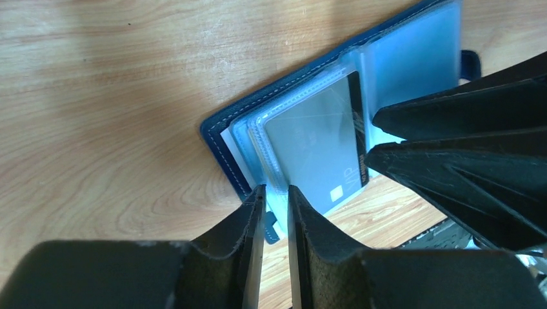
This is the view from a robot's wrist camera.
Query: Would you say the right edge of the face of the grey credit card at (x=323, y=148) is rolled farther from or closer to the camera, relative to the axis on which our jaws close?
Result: Farther.
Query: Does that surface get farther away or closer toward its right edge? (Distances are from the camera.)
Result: Farther away.
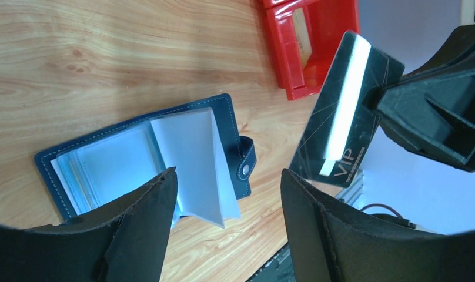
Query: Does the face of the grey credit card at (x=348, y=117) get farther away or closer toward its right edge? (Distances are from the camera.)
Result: Farther away.
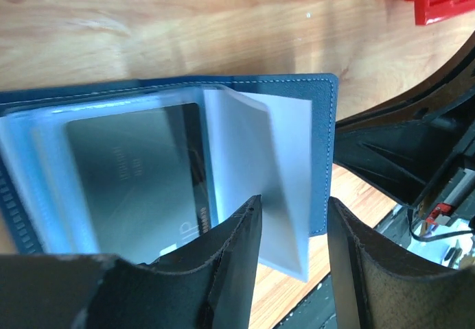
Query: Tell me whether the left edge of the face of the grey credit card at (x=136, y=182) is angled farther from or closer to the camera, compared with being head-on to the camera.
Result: Closer.
